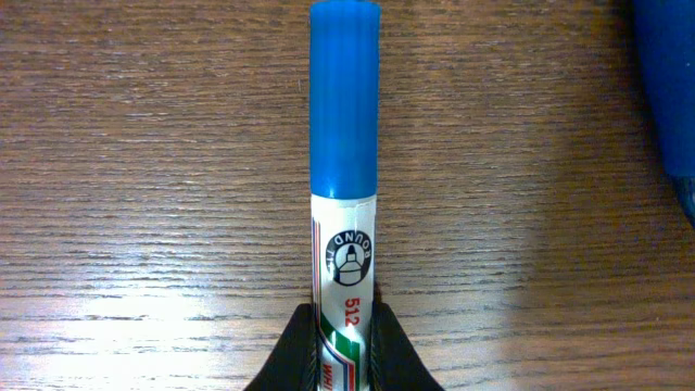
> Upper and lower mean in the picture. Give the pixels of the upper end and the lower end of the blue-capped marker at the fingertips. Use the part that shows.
(341, 1) and (345, 390)
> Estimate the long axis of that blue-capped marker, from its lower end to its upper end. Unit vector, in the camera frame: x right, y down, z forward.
[-0.01, -0.98, -0.22]
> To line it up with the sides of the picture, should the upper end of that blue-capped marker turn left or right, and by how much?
turn it 1° right
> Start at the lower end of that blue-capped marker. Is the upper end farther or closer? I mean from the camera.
closer
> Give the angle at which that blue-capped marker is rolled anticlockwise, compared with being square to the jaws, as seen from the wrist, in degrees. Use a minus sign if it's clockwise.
1
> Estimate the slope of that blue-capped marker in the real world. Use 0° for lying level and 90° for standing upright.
2°
